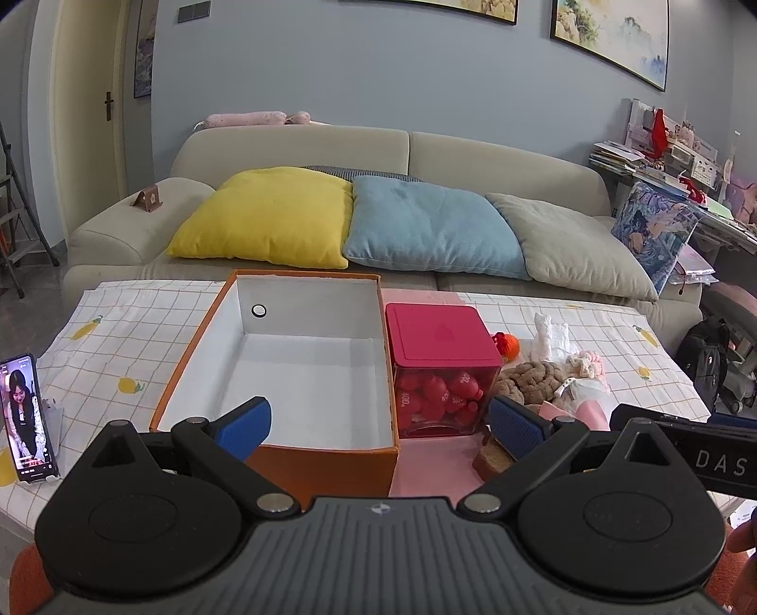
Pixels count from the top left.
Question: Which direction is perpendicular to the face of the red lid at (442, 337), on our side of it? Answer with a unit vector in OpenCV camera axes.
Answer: x=0.10, y=-0.84, z=-0.54

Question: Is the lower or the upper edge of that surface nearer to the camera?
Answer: The lower edge

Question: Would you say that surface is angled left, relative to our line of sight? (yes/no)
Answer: No

